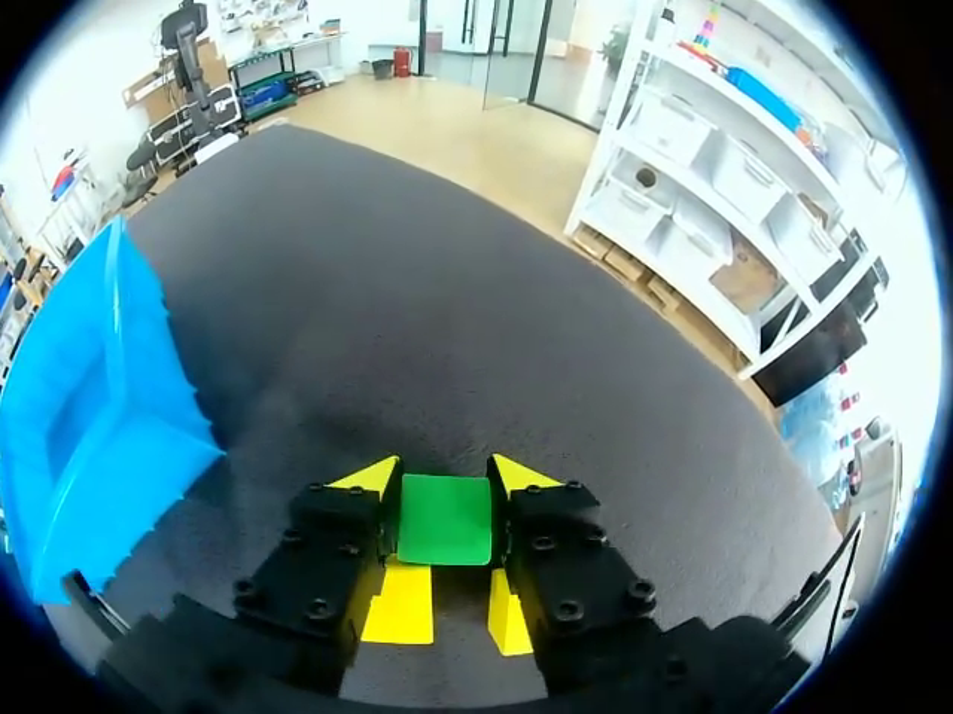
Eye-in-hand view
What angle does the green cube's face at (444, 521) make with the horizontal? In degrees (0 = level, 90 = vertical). 12 degrees
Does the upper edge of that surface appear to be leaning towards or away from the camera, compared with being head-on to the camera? Away
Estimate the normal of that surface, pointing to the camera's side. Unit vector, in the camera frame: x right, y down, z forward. x=0.08, y=-0.62, z=-0.78
